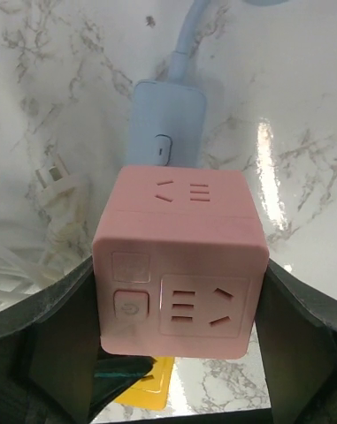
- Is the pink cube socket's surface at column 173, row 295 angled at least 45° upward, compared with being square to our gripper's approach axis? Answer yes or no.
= No.
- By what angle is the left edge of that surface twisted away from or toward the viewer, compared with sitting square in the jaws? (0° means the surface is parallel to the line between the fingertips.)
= 2° away.
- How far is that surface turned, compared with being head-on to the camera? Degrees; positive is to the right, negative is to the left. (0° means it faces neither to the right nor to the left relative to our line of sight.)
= -3
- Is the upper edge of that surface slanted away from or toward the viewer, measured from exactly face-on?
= Toward.
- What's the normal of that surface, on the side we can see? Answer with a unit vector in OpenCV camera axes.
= x=-0.06, y=0.42, z=-0.90
